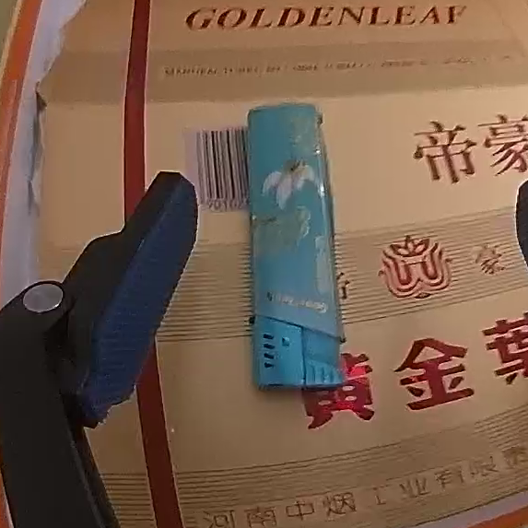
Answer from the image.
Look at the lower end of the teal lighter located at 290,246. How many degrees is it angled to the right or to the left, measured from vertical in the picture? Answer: right by 3°
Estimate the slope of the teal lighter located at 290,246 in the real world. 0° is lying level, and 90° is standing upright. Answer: 5°
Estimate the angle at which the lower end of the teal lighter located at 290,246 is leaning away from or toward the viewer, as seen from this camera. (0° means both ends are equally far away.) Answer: toward by 20°
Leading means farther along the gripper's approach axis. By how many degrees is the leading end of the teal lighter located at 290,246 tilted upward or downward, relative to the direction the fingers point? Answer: up by 35°
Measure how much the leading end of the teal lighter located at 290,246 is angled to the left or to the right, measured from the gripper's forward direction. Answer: left by 7°
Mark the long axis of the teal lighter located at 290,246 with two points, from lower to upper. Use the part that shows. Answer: 300,388 and 284,103
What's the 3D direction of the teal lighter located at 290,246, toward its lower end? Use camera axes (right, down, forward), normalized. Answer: (0.02, 0.96, -0.29)
